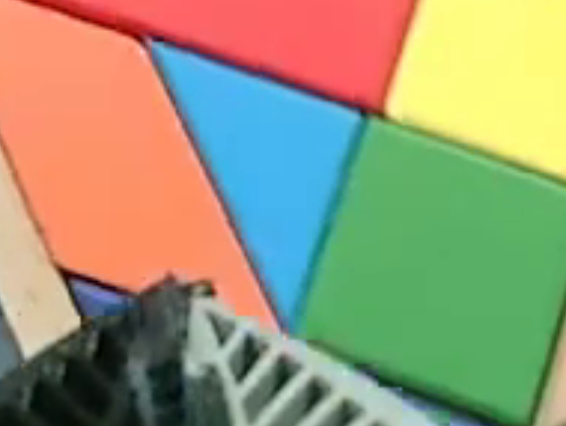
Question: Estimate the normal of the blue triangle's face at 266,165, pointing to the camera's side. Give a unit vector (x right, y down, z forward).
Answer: (0.04, -0.18, -0.98)

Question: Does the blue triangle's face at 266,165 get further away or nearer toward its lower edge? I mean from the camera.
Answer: nearer

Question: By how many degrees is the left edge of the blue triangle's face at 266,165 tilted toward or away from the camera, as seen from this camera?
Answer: toward the camera by 2°

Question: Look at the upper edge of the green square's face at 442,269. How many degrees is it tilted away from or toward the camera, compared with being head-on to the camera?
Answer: away from the camera by 8°

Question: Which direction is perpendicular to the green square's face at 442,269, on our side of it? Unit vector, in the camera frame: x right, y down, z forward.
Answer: (0.04, -0.17, -0.98)

